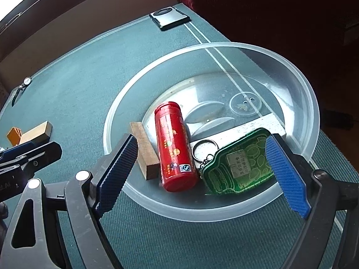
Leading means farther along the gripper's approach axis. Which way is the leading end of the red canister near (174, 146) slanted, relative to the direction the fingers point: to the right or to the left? Left.
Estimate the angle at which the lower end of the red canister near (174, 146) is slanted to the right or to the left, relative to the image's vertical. 8 deg right.
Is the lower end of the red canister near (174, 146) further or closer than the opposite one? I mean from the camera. Closer.
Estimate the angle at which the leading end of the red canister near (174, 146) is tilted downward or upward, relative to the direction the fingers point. 25 deg up.
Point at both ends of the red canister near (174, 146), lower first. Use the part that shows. (181, 191) and (168, 101)
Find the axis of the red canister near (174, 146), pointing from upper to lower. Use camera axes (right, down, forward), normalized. x=0.12, y=0.80, z=-0.59
